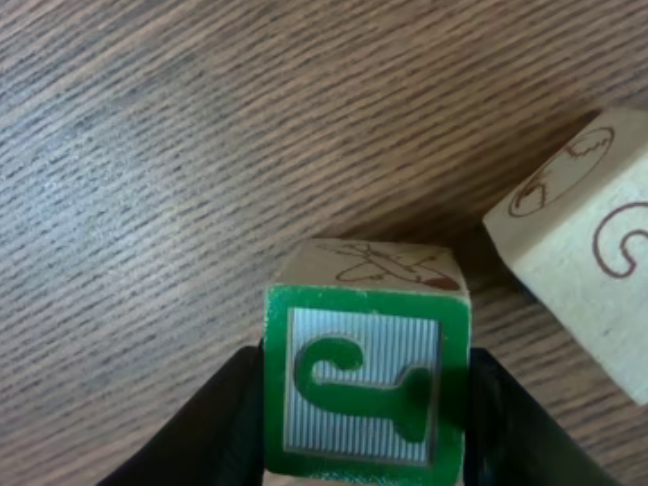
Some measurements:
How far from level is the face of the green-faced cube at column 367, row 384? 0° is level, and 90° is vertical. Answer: 4 degrees
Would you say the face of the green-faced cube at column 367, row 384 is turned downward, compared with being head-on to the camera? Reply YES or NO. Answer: YES
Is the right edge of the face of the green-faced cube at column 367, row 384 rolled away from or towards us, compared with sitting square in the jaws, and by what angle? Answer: towards by 5 degrees
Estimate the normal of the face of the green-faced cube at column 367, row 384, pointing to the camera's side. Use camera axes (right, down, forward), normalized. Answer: (-0.16, 0.20, -0.97)
